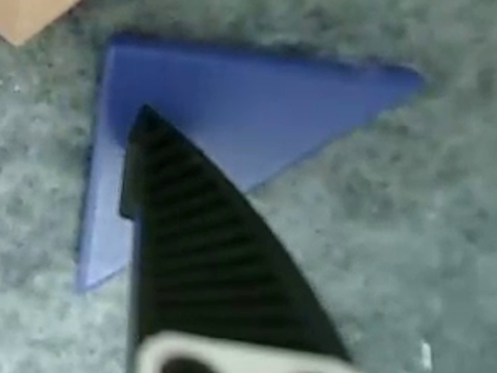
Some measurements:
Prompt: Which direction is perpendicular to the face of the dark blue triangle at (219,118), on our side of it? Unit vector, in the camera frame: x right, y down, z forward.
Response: x=0.23, y=0.44, z=-0.87

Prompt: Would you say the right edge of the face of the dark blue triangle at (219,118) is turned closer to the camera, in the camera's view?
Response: No

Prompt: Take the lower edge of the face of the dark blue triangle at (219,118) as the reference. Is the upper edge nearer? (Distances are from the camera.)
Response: Yes

